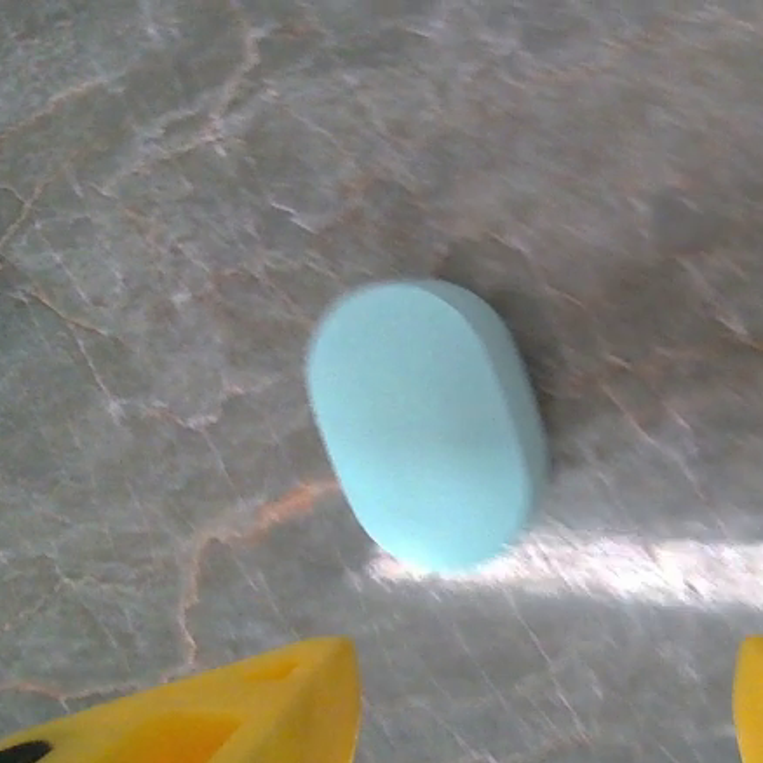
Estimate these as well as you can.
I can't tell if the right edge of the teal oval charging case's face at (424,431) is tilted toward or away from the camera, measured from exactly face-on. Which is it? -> toward the camera
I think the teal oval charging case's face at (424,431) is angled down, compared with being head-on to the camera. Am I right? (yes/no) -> yes
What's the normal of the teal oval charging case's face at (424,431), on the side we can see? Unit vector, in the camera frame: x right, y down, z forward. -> x=-0.45, y=0.20, z=-0.87
